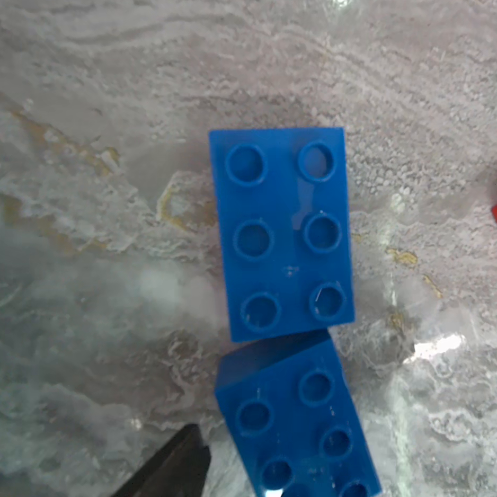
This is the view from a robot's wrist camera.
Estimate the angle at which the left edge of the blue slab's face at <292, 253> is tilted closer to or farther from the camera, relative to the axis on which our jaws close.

closer to the camera by 15°

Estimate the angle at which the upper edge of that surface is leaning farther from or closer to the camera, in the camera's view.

closer to the camera by 9°

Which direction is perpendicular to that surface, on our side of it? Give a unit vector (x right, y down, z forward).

[-0.03, 0.15, -0.99]

